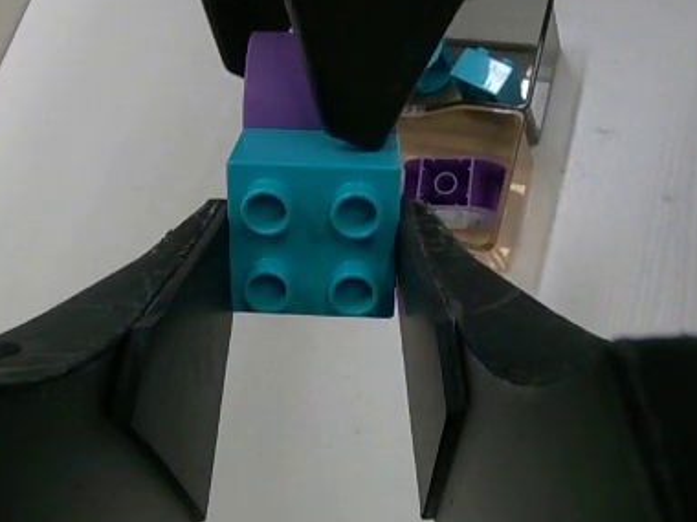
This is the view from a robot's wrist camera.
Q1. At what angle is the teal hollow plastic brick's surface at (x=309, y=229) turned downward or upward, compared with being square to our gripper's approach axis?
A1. 37° upward.

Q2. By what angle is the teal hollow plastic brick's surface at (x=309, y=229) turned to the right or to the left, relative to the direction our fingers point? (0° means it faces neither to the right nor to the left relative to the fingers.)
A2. 3° to the left.

